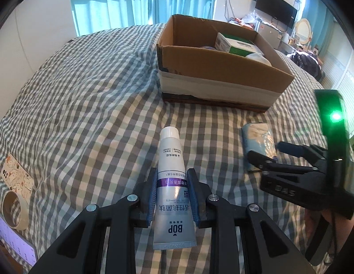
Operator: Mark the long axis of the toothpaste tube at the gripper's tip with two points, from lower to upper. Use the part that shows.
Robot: column 175, row 249 and column 170, row 126
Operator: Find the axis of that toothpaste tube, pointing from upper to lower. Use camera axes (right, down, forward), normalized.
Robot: [0.06, 0.75, -0.65]
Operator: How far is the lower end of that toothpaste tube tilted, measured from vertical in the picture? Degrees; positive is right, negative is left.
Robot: 2
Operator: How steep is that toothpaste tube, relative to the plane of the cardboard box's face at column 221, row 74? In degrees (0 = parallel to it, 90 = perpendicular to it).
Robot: 75°
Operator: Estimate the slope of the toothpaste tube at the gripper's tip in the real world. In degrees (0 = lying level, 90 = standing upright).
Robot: 11°
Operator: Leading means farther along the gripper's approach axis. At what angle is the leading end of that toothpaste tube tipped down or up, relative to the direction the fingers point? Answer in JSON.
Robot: {"direction": "up", "degrees": 34}
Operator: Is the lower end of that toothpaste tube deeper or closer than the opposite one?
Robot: closer
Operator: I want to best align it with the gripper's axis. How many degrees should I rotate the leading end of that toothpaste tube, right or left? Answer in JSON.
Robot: {"turn": "right", "degrees": 2}
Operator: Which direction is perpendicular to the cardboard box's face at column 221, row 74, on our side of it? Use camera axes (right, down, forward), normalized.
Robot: [-0.04, 0.89, -0.45]
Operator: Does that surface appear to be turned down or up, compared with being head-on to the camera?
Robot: down
